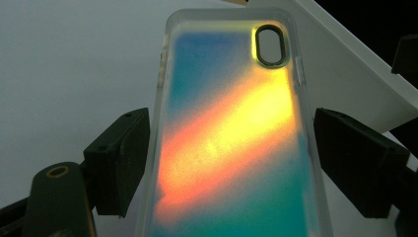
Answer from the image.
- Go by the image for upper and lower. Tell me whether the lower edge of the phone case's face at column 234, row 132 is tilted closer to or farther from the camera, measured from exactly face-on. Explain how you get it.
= Normal (right, down, forward): [-0.01, -0.41, -0.91]
Result: closer
